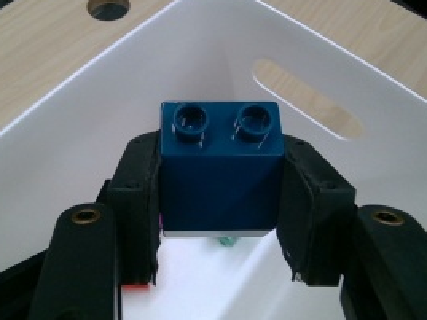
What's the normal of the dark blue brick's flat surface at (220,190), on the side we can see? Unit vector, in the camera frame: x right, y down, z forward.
x=0.06, y=0.40, z=-0.91

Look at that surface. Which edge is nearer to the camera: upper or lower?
upper

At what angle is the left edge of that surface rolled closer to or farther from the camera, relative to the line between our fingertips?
0°

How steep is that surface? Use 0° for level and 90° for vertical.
49°

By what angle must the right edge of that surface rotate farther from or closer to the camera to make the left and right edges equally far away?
turn it 5° closer to the camera

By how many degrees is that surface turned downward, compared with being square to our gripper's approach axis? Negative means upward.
4

